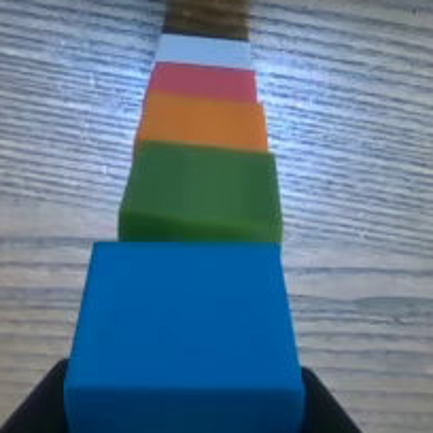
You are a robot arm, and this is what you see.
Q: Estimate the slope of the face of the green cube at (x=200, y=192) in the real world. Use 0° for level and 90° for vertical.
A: 84 degrees
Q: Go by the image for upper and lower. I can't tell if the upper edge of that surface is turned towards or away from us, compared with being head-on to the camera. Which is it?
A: away from us
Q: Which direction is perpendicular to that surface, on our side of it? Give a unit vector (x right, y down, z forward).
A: (0.09, -0.81, -0.58)
